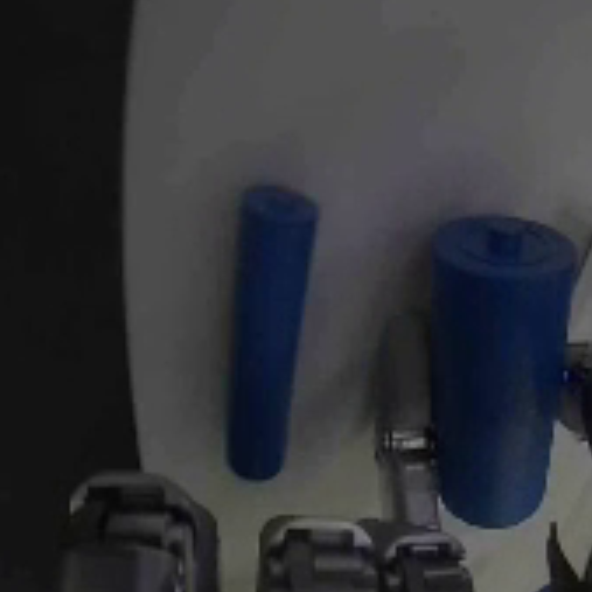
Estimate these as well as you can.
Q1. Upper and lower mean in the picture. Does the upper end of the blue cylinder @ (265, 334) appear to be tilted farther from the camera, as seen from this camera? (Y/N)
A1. N

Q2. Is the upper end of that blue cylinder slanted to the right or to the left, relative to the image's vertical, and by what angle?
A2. 5 degrees right

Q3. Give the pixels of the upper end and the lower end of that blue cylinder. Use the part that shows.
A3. (282, 188) and (255, 478)

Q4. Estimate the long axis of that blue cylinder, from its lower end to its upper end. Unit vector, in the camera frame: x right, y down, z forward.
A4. [0.14, -0.89, -0.44]

